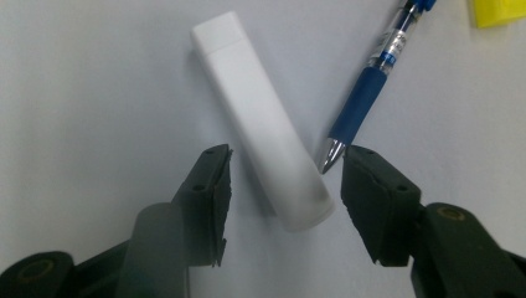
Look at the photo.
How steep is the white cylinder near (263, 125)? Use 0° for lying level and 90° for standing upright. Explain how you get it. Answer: Ends: lower (310, 227); upper (213, 17)
Axis, upper to lower (right, down, forward): x=0.42, y=0.91, z=0.04
Up: x=0.17, y=0.03, z=-0.99
Result: 3 deg.
